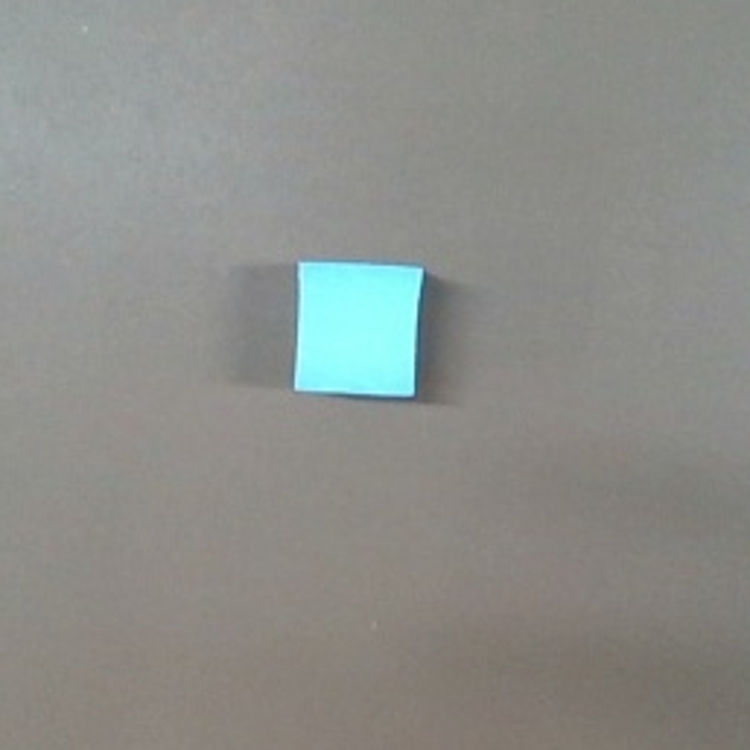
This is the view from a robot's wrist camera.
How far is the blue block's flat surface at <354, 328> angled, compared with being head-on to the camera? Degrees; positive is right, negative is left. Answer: 1
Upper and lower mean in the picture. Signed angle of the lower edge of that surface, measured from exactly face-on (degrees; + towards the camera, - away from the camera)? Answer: 0
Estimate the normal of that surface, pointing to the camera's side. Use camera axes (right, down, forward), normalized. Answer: [0.03, 0.03, -1.00]
